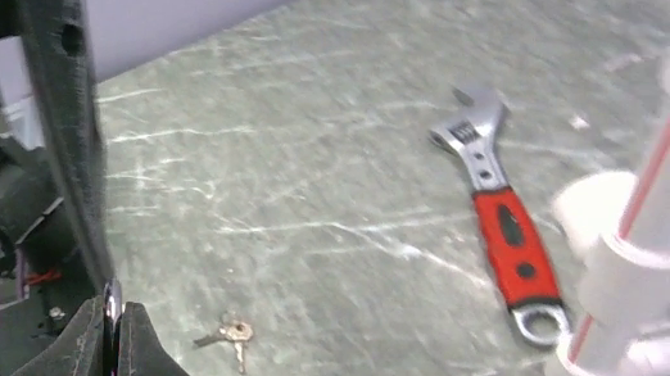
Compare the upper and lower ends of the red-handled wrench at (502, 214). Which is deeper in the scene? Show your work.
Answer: Ends: upper (457, 88); lower (548, 348)
Axis, lower to upper (right, down, forward): [-0.12, -0.76, 0.63]
Result: Upper.
